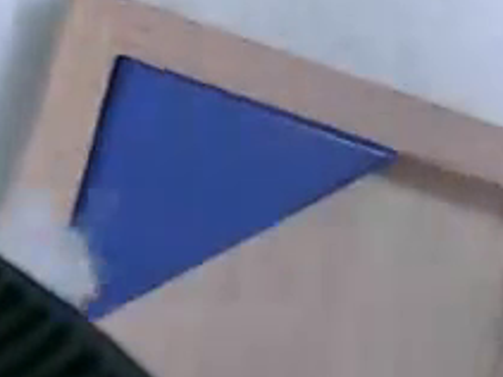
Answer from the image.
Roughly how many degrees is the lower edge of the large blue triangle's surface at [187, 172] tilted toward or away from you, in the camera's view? toward me by 2°
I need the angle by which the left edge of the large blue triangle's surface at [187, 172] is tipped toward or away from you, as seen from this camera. toward me by 15°
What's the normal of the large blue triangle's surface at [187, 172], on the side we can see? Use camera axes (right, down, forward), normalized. (0.31, -0.02, -0.95)
